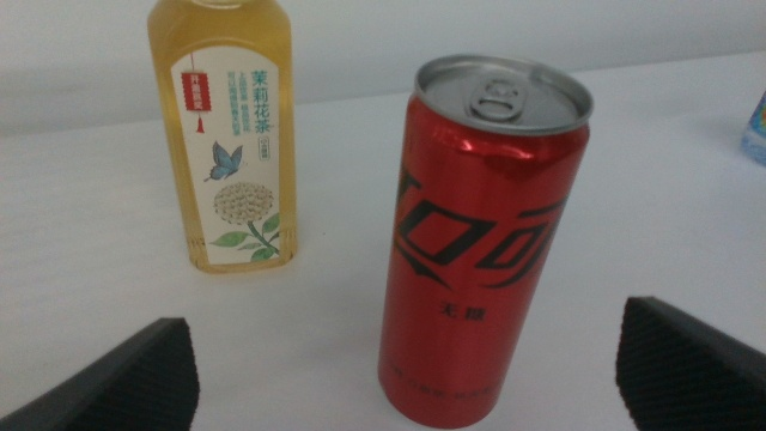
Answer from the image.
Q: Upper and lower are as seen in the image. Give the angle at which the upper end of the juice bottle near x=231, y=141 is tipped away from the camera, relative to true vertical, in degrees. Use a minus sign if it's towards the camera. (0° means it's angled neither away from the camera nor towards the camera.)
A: 1
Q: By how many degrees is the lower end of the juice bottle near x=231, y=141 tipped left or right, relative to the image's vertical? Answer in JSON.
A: {"direction": "right", "degrees": 6}
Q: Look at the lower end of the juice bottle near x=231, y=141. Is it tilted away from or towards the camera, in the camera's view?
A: Away.
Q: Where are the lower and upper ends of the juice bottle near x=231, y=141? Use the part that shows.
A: x=243, y=270 and x=217, y=0
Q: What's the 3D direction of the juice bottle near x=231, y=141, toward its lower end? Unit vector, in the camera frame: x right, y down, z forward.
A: x=-0.08, y=0.81, z=0.58
